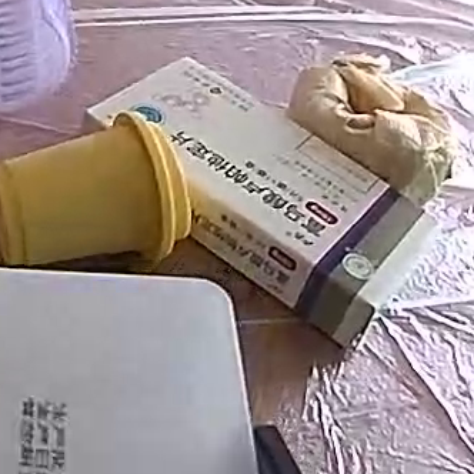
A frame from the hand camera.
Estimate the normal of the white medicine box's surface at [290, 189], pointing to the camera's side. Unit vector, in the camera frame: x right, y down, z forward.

(0.30, -0.70, -0.64)

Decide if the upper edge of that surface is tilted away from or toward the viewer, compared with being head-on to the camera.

away from the viewer

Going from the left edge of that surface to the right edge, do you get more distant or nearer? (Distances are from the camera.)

more distant

